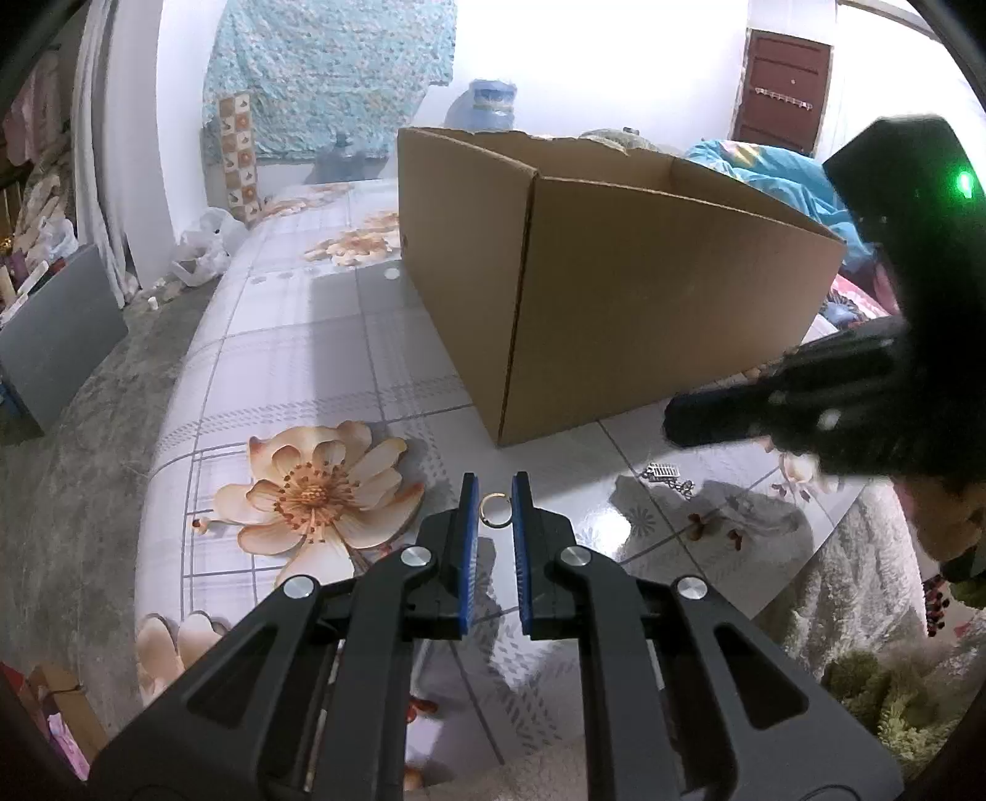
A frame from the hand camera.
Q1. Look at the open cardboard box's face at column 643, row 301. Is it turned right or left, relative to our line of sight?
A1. Right.

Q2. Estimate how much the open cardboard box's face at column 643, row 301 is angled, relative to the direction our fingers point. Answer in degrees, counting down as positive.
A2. 31

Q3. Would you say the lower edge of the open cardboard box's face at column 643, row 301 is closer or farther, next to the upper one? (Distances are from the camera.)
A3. Farther.

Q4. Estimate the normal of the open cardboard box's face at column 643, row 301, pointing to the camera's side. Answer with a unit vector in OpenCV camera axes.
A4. [0.36, 0.69, -0.62]

